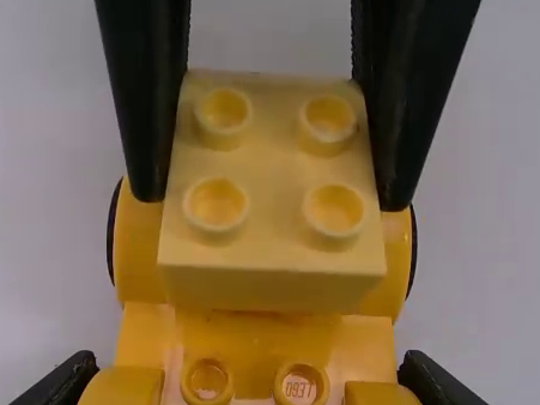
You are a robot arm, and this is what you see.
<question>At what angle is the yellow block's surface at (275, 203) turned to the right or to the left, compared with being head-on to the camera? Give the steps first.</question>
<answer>Normal (right, down, forward): x=0.08, y=-0.44, z=-0.89
Result: Right by 6 deg</answer>
